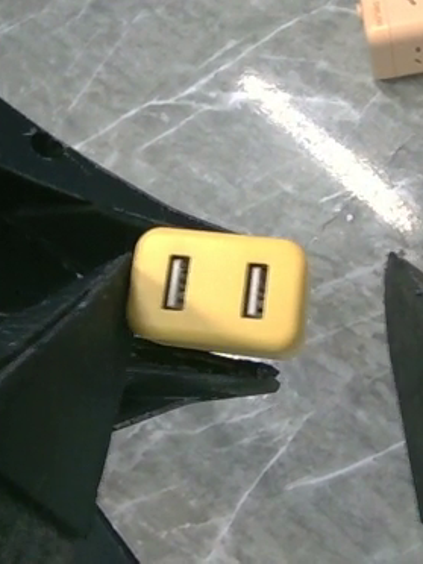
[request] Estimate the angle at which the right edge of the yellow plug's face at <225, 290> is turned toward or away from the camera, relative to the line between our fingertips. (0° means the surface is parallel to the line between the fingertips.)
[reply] 3° toward the camera
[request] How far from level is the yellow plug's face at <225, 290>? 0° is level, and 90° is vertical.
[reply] 11°
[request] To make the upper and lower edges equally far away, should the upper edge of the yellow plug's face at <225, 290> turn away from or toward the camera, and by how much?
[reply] turn it 9° toward the camera
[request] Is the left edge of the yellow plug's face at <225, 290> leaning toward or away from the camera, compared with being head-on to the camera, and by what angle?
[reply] 9° away from the camera
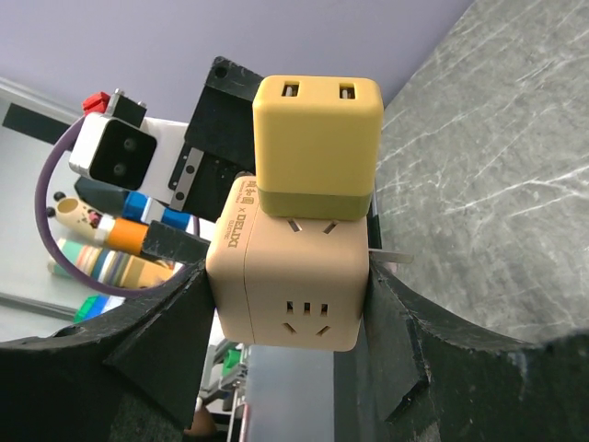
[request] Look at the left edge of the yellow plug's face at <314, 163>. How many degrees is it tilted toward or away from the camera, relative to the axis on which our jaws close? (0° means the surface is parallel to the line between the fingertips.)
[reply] 3° away from the camera
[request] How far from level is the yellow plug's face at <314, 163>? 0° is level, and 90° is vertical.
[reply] 86°
